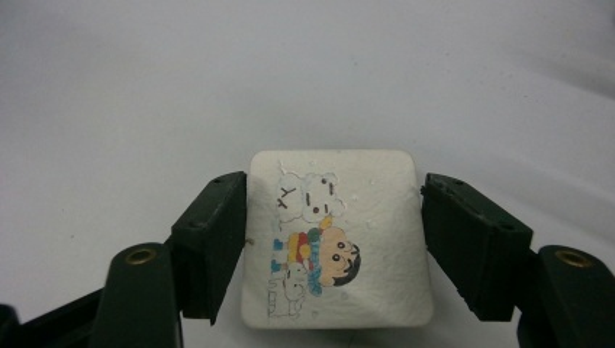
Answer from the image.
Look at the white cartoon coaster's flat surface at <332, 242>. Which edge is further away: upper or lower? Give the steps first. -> Normal (right, down, forward): (-0.02, -0.35, -0.94)
Result: the upper edge
